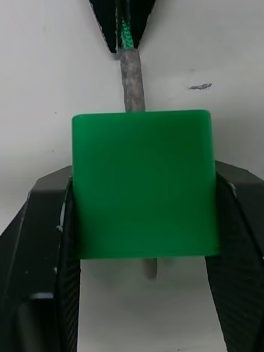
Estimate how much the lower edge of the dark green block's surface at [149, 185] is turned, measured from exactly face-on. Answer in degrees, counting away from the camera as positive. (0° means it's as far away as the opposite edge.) -4
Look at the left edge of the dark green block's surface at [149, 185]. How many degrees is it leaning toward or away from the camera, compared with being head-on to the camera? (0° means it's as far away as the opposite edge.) 4 degrees toward
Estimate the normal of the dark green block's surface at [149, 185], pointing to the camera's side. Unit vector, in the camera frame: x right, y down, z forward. [0.03, -0.09, -1.00]
